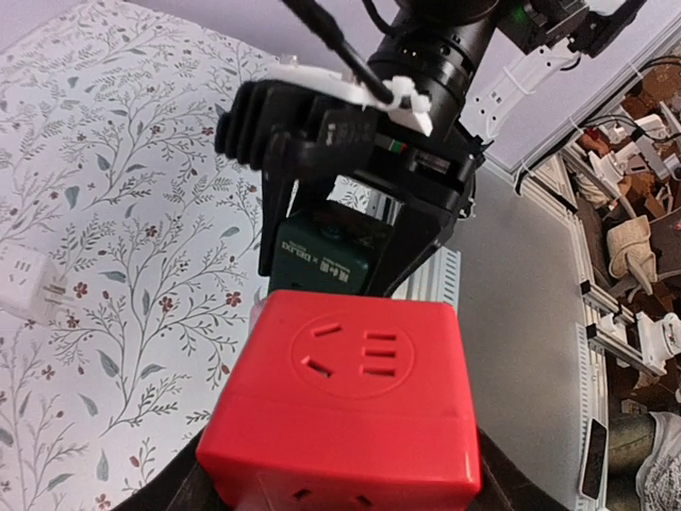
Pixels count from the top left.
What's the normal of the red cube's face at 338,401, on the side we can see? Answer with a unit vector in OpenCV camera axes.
x=0.01, y=-0.86, z=-0.51
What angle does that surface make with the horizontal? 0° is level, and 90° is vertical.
37 deg
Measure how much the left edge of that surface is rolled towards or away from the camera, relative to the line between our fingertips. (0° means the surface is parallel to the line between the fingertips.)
0 deg
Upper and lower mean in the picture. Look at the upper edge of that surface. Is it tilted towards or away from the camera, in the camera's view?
away from the camera
